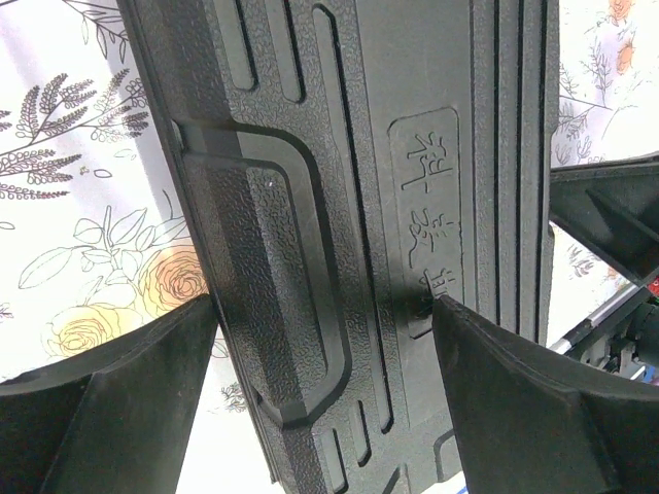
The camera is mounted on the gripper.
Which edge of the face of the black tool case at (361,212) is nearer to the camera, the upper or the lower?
Upper.

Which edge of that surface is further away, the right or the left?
Right.

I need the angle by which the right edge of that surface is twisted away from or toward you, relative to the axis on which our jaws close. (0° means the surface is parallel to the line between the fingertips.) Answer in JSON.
{"direction": "away", "degrees": 29}

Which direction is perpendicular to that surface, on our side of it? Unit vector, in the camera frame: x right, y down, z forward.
[0.49, 0.24, -0.84]

